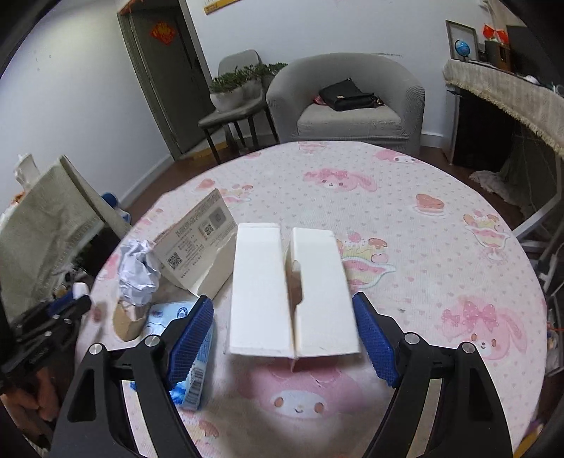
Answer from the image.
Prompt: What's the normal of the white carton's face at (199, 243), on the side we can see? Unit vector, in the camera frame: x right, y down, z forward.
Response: (0.78, 0.09, -0.62)

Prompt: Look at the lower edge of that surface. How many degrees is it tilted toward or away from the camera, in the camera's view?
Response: 9 deg away

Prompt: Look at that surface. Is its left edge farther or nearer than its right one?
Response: nearer

